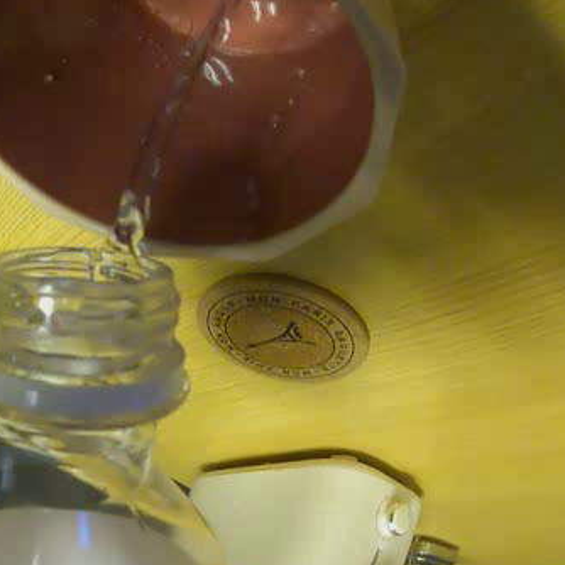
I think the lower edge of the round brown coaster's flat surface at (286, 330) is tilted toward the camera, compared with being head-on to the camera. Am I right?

No.

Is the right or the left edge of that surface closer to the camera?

The right edge.

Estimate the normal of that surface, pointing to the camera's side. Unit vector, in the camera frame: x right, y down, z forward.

(-0.23, 0.71, -0.66)

